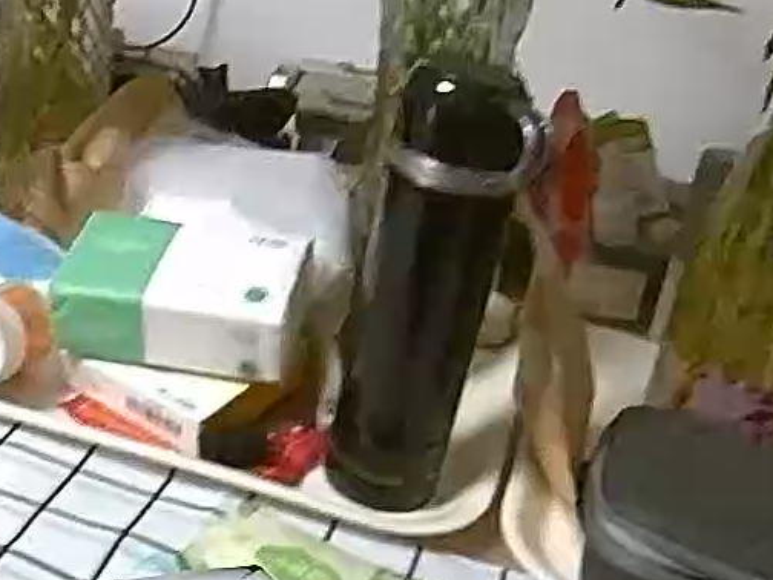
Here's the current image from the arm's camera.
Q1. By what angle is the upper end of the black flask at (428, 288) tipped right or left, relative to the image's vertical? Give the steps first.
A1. Ends: upper (483, 72); lower (367, 505)
Result: Right by 15°.

